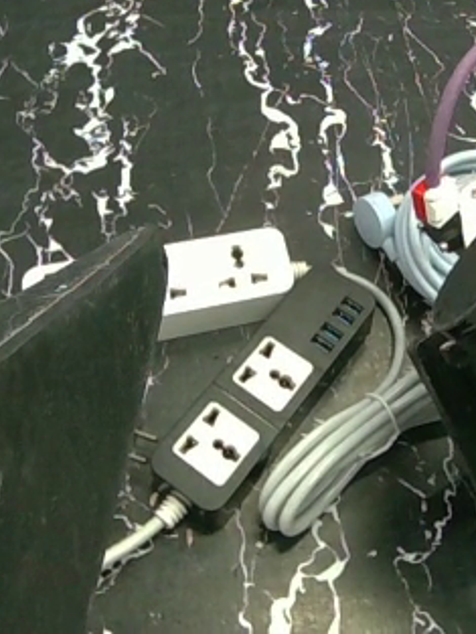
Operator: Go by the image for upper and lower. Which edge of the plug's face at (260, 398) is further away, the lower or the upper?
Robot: upper
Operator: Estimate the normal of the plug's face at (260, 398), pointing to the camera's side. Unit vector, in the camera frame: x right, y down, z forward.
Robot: (-0.03, -0.48, -0.88)
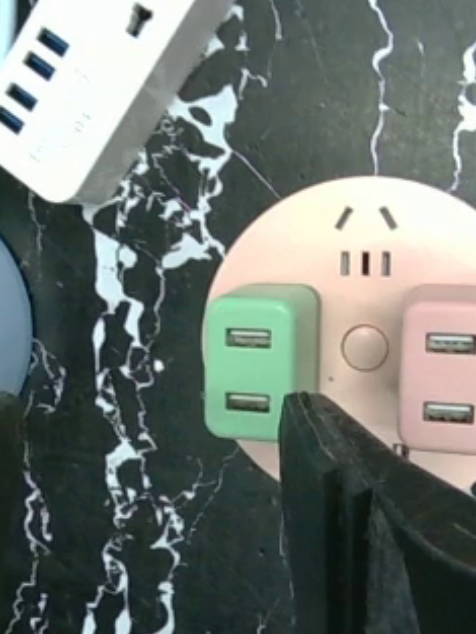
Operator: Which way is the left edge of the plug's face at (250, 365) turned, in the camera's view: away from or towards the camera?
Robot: away
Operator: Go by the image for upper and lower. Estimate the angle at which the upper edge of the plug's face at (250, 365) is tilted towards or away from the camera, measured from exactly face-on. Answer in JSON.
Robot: {"direction": "towards", "degrees": 10}
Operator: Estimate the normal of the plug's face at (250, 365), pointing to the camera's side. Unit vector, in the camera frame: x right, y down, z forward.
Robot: (-0.26, 0.11, -0.96)
